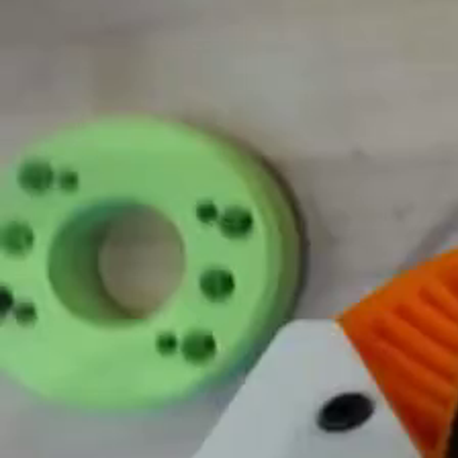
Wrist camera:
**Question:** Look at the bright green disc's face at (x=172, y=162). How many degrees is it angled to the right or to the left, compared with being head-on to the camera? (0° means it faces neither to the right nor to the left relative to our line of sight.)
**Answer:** left by 29 degrees

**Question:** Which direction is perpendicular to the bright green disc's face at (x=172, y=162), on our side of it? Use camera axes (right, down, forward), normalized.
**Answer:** x=-0.43, y=-0.04, z=-0.90

